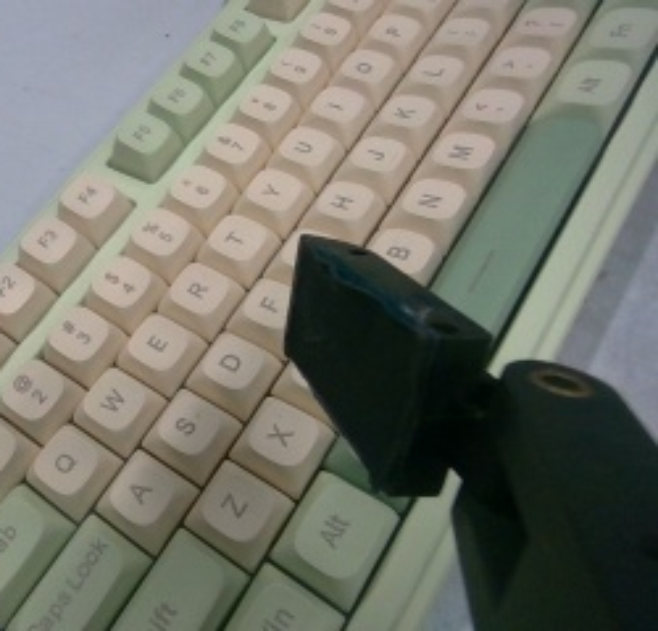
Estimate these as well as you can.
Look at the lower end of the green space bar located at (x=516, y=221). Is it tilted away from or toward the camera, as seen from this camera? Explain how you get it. Ends: lower (x=457, y=317); upper (x=585, y=111)
Axis, upper to lower (right, down, forward): [-0.48, 0.73, -0.48]
Result: Toward the camera.
